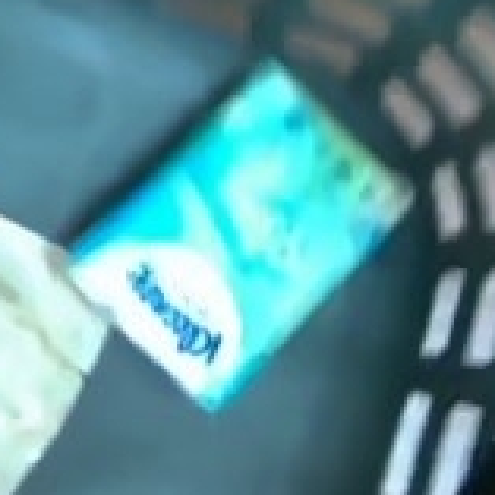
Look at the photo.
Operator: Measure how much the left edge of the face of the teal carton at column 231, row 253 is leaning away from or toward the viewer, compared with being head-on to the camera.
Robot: 6 deg toward.
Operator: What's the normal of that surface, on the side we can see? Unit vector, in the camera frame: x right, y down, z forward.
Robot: x=0.12, y=-0.09, z=-0.99
